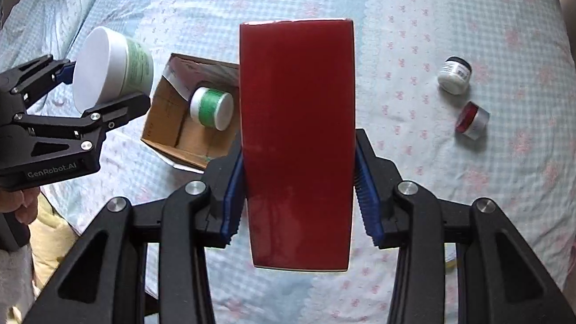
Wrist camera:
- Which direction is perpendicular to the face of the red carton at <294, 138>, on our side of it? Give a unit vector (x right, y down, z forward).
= (-0.20, 0.26, -0.94)
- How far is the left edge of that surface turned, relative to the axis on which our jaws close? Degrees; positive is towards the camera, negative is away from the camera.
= -9
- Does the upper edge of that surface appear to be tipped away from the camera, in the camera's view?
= nope
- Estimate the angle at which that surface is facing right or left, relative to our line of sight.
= 10° left
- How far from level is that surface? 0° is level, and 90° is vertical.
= 21°
